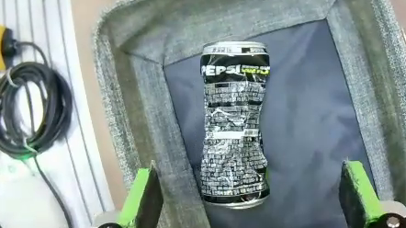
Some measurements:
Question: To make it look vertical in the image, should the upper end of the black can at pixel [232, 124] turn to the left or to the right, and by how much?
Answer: Turn it left by 1°.

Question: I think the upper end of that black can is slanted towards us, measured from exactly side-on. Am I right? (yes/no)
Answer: Yes.

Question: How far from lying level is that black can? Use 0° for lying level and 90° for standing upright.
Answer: 4°.

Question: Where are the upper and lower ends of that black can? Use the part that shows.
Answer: [234, 41] and [230, 208]

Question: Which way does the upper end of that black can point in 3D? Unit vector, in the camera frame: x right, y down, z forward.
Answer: [0.02, -0.99, -0.10]

